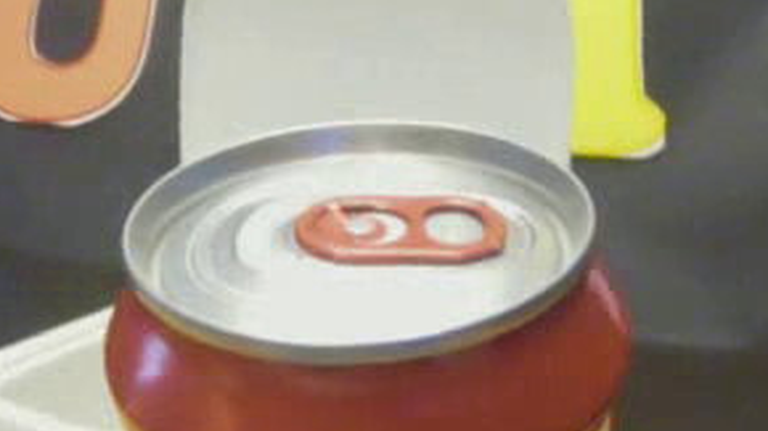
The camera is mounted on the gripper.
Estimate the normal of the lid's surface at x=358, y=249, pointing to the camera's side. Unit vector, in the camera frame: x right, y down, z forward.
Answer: [-0.01, -0.81, -0.59]
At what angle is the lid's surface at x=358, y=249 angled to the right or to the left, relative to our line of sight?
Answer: Left by 3°
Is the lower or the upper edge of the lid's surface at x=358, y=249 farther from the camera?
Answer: Upper
